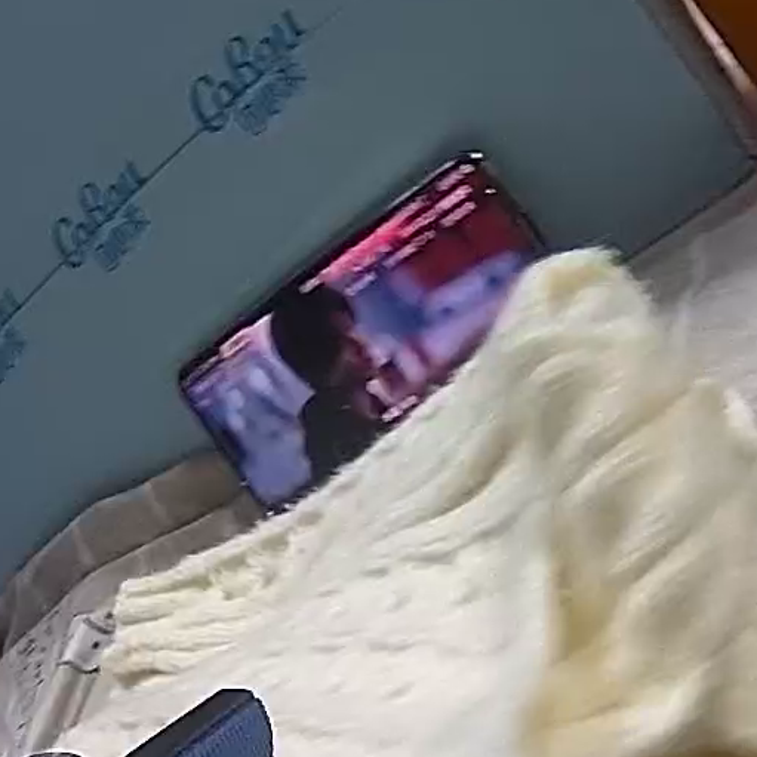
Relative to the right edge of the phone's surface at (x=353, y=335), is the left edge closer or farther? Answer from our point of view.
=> Farther
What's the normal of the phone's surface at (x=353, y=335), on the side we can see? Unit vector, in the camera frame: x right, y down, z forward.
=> [-0.43, 0.22, -0.88]
